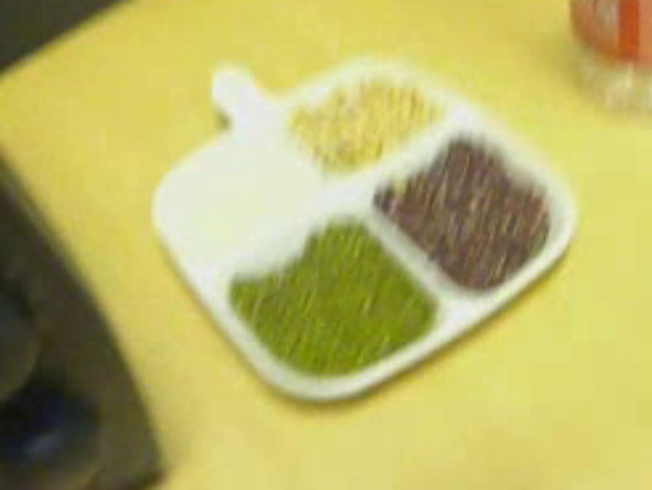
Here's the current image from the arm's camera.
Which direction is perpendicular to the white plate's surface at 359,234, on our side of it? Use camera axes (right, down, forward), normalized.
[-0.11, -0.60, -0.79]

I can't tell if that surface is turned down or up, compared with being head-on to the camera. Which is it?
Up.

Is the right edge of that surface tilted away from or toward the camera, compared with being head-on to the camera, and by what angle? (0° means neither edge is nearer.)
6 deg toward.

